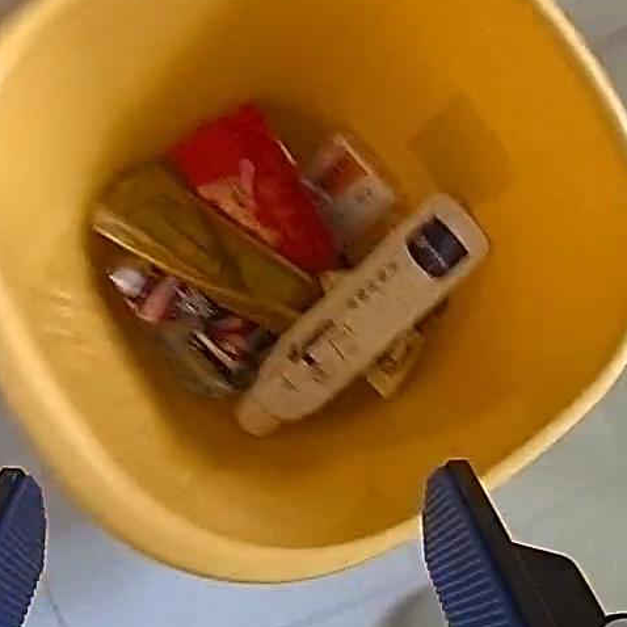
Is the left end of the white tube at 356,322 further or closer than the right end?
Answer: Further.
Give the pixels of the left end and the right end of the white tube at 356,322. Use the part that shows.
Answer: 244,430 and 467,211
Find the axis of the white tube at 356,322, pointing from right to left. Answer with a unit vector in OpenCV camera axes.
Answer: x=-0.67, y=0.67, z=0.33
